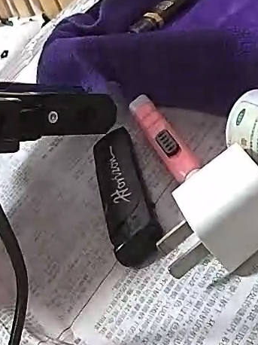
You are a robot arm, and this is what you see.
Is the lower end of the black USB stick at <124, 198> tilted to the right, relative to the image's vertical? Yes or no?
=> Yes
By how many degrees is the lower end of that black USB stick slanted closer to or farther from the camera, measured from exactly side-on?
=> 54° closer to the camera
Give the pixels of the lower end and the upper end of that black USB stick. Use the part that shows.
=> <143, 266> and <109, 129>
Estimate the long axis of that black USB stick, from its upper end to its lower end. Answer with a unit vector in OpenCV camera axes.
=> x=0.16, y=0.54, z=-0.82
